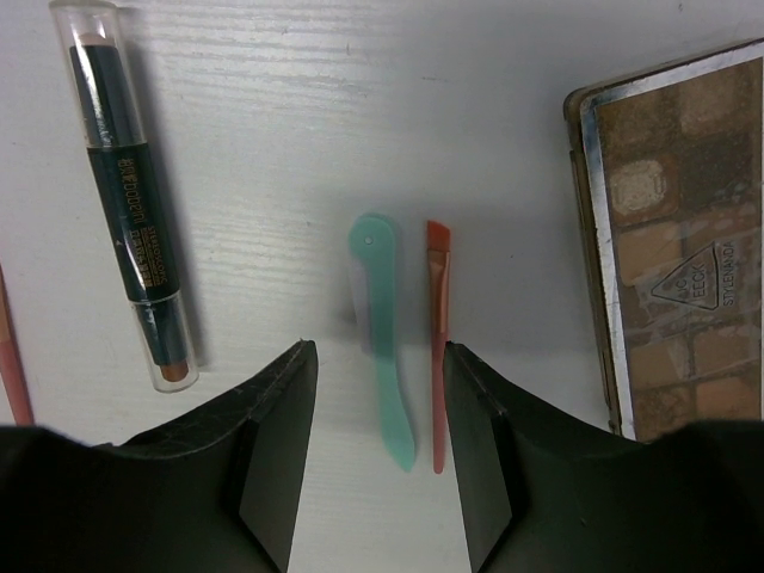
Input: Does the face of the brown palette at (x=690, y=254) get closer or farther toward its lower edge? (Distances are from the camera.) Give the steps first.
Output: Normal (right, down, forward): [-0.04, 0.41, -0.91]
Result: farther
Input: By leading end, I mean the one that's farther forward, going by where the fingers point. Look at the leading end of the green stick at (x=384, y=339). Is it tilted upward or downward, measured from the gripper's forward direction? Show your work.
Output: Ends: upper (x=368, y=213); lower (x=401, y=472)
Axis, lower to upper (right, down, forward): [-0.11, -0.91, -0.40]
Fingers: [0.00, -0.76, 0.65]
Result: up
